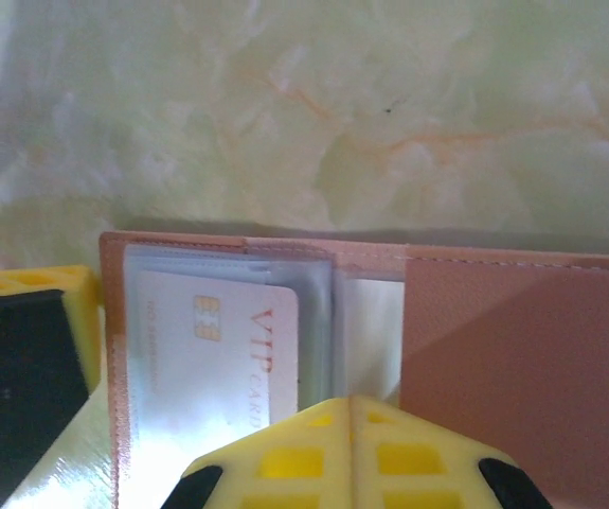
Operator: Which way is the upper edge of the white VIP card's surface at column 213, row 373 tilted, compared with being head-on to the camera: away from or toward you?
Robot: toward
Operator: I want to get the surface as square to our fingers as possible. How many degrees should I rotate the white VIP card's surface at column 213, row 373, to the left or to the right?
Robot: turn it right by 25°
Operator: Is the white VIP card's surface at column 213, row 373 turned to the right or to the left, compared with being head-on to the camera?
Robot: left
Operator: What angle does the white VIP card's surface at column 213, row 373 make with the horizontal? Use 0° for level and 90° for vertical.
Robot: 2°
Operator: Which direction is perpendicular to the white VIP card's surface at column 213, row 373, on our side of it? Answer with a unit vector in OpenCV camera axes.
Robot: (-0.50, 0.12, -0.86)
